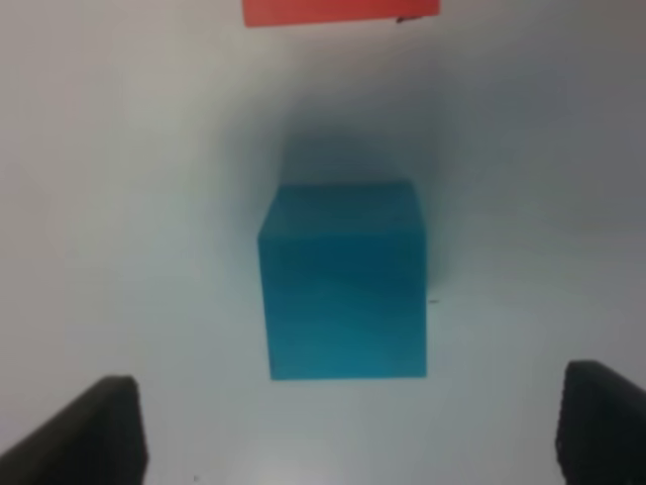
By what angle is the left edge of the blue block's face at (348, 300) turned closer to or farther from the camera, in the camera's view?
0°.
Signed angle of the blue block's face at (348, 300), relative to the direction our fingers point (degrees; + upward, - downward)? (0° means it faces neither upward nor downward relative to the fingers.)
0
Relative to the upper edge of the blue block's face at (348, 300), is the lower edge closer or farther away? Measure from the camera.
Farther away.
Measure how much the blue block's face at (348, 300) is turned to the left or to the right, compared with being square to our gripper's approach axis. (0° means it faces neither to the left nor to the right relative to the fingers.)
Left by 3°.
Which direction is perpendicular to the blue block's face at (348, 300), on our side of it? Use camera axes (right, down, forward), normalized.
x=-0.05, y=0.38, z=-0.92
